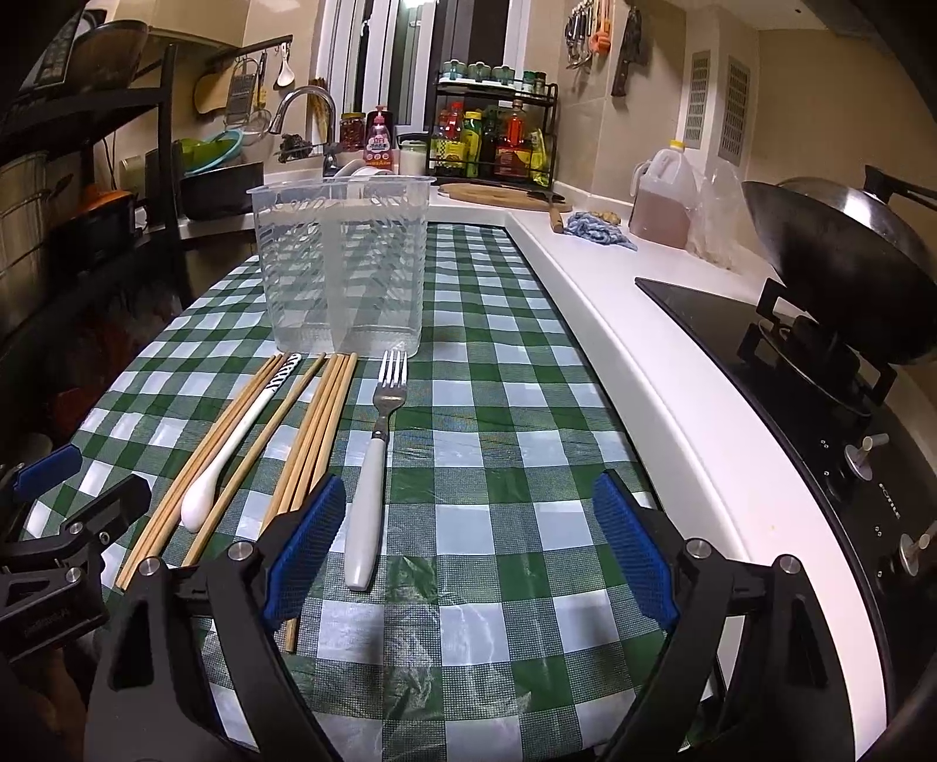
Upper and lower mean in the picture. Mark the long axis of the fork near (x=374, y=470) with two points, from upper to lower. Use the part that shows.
(x=399, y=349) and (x=355, y=591)
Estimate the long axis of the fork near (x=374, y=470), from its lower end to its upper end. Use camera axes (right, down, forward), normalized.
x=-0.05, y=-0.56, z=0.83
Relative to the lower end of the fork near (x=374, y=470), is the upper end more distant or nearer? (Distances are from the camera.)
more distant
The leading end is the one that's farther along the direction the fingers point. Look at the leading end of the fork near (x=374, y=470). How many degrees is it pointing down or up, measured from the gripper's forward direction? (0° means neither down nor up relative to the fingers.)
up by 20°
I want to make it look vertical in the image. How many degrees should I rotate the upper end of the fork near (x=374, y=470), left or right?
turn it left by 10°
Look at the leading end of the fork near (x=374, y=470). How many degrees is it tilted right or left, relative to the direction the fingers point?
left by 3°
